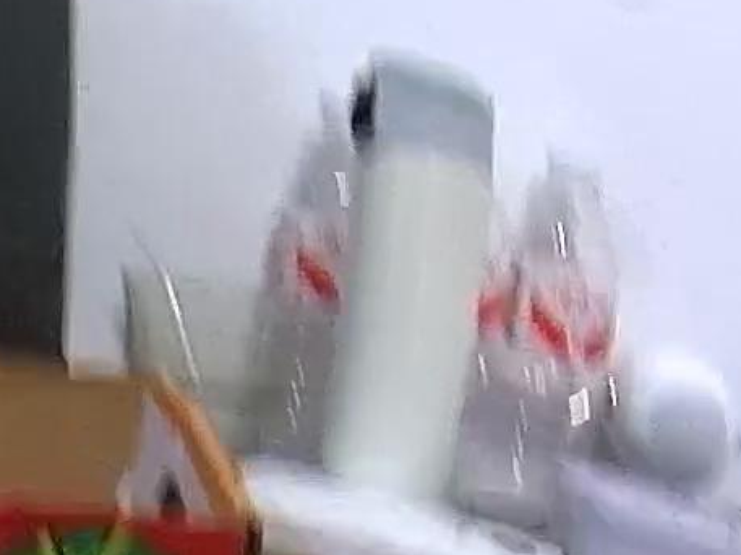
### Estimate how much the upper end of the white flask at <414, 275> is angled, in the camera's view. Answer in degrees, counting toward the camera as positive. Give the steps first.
Ends: upper <433, 61>; lower <383, 490>
Axis, lower to upper (right, down, forward): x=0.16, y=-0.99, z=-0.04
Result: 2

